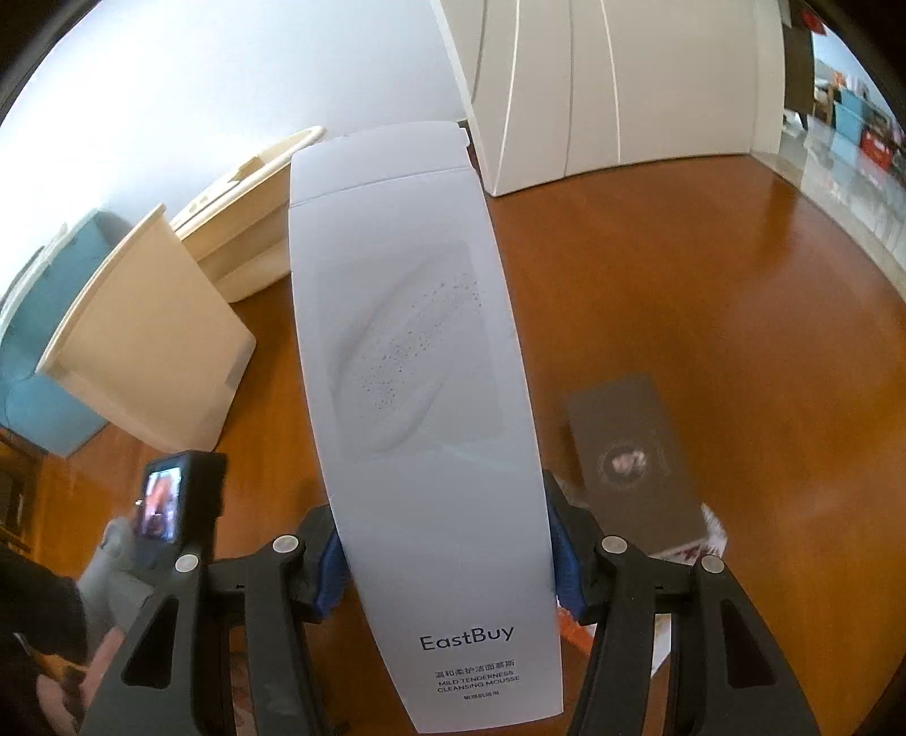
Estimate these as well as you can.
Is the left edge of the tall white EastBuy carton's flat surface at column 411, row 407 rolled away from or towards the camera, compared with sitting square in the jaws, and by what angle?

4 degrees towards the camera

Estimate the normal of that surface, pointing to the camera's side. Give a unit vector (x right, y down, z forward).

x=0.07, y=-0.07, z=-0.99

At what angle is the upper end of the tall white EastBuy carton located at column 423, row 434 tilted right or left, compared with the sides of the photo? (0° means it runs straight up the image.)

11 degrees left

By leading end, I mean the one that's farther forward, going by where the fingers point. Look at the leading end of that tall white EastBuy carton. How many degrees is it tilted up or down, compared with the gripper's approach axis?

75 degrees up

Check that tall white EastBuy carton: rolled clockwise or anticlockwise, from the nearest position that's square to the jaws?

anticlockwise

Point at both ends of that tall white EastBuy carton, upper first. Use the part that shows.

column 375, row 127 and column 490, row 733

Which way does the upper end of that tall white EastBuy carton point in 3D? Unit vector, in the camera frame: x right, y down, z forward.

x=-0.18, y=-0.98, z=0.05

